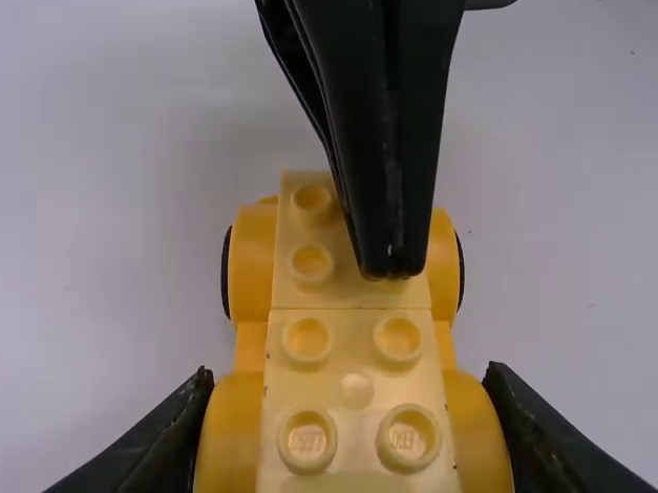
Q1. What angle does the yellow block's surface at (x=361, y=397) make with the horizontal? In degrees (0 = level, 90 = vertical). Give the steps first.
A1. Normal (right, down, forward): [0.05, -0.55, -0.83]
Up: [0.02, -0.58, -0.81]
Result: 3 degrees.

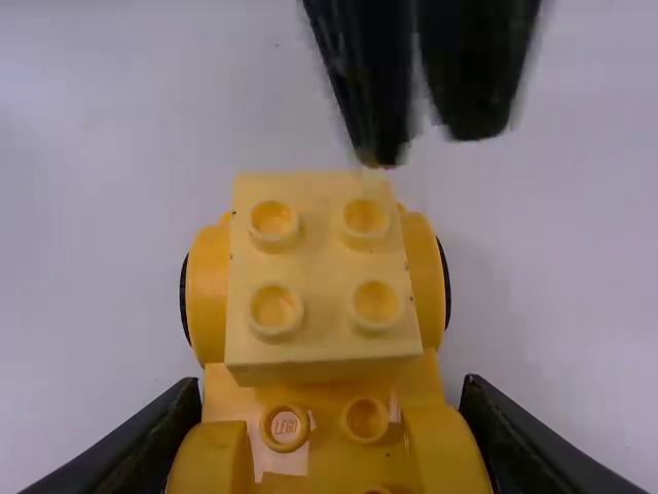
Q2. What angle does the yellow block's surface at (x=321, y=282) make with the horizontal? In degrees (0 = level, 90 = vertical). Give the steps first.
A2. Normal (right, down, forward): [0.05, -0.41, -0.91]
Up: [-0.03, -0.49, -0.87]
Result: 7 degrees.

